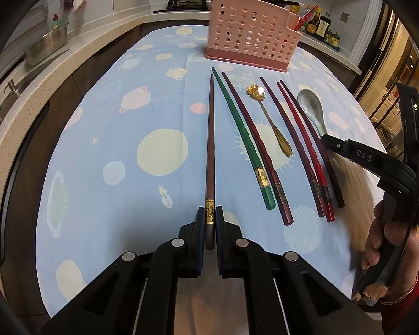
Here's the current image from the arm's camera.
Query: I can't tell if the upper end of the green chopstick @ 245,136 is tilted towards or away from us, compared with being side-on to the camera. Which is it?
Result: Away.
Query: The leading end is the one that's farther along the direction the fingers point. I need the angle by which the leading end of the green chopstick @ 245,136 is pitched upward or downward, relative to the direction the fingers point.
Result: Up by 47 degrees.
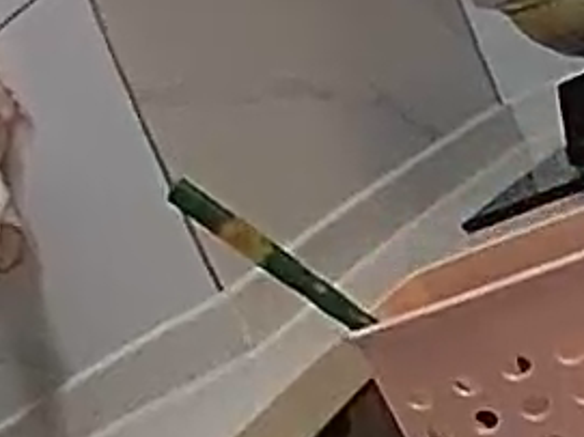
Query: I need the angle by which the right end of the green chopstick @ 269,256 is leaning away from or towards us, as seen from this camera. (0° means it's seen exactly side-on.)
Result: Away by 2 degrees.
